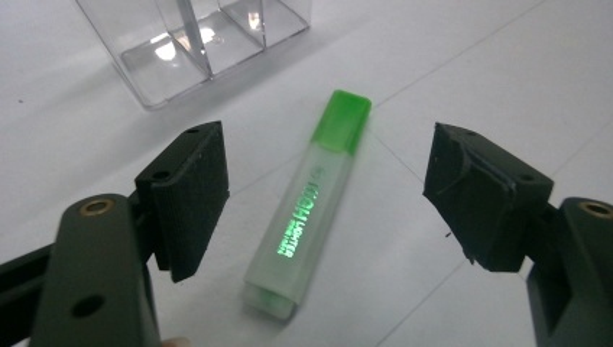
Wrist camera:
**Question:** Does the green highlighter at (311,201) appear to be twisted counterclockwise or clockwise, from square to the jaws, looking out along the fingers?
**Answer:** CW

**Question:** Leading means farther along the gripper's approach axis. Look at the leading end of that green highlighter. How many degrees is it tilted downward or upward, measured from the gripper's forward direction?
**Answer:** up by 43 deg

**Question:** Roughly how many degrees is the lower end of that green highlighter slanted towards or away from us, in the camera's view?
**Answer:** towards by 26 deg

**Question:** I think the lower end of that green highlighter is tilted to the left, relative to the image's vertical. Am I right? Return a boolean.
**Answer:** true

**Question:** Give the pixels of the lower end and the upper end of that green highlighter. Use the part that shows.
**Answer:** (264,313) and (355,94)

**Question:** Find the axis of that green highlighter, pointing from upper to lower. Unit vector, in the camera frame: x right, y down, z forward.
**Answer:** x=-0.36, y=0.81, z=-0.45

